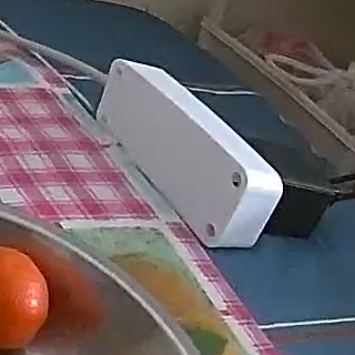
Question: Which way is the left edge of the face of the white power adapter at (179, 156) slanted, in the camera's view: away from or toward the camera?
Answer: Away.

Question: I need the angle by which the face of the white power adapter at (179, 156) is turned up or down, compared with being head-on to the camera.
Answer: 5° up.

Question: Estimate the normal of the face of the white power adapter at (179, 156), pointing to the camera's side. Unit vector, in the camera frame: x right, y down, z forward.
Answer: (-0.71, -0.05, -0.70)

